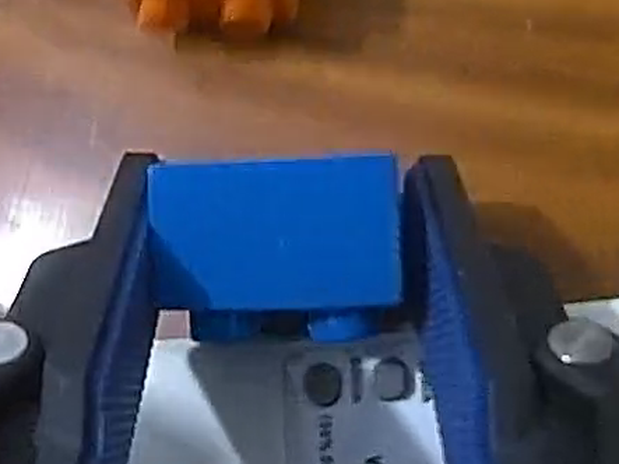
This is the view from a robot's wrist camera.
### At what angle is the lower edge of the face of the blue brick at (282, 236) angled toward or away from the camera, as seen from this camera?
away by 2 degrees

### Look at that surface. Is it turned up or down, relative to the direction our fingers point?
up

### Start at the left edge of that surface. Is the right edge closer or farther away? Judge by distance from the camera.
closer

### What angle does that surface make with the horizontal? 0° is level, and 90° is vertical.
16 degrees

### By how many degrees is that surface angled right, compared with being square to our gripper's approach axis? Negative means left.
-11

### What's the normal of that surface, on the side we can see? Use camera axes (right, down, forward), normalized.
(-0.14, 0.03, -0.99)

